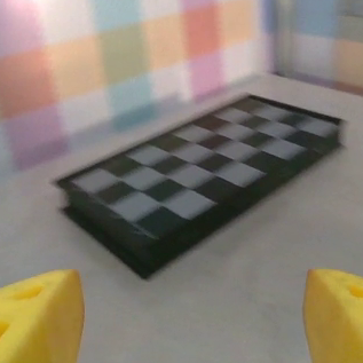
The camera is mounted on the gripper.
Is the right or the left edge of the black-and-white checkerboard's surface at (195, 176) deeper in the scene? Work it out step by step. Normal (right, down, forward): (-0.09, -0.85, -0.53)
Result: the left edge
